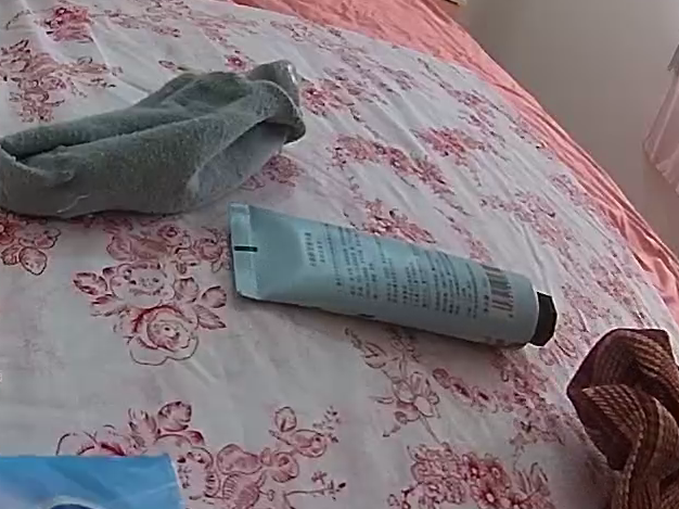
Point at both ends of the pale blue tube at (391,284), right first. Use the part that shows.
(554,330) and (222,247)
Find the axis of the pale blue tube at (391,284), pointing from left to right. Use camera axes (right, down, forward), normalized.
[0.94, 0.18, 0.27]
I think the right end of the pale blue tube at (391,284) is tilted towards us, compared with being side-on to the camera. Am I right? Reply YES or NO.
NO
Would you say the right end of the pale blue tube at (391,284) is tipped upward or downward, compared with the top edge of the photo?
downward
